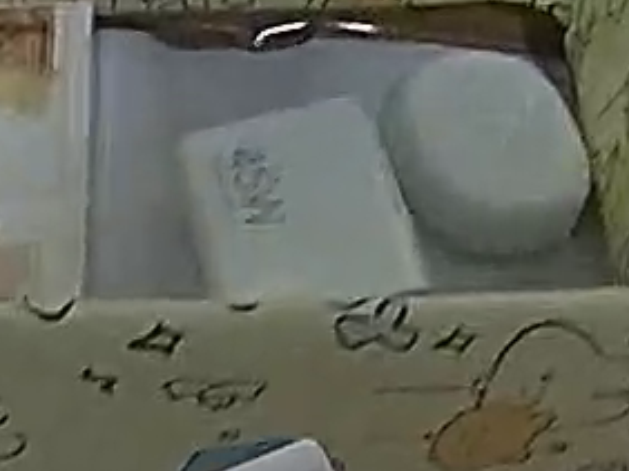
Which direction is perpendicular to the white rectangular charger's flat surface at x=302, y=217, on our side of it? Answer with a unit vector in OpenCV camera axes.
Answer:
[-0.06, -0.57, -0.82]
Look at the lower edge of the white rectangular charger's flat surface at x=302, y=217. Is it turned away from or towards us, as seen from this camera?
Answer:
towards
